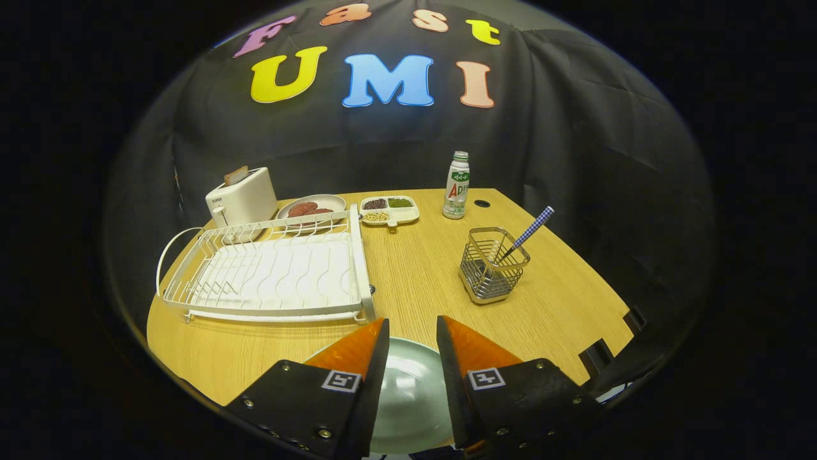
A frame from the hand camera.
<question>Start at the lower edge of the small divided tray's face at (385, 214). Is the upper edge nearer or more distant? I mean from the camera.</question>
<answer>More distant.</answer>
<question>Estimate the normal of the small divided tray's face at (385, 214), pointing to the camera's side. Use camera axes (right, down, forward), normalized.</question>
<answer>x=0.05, y=-0.80, z=-0.59</answer>
